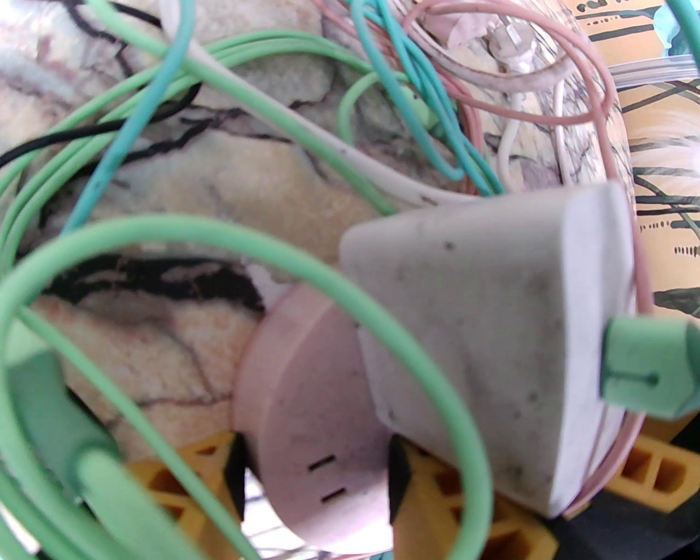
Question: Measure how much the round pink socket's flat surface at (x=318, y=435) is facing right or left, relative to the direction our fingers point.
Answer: 19 degrees right

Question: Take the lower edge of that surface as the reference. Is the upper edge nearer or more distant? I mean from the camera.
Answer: nearer

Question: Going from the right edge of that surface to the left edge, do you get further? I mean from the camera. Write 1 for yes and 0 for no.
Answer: 0

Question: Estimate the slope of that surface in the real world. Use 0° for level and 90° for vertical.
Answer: 9 degrees

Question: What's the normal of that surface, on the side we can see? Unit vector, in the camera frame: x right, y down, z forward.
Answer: (0.43, 0.09, -0.90)

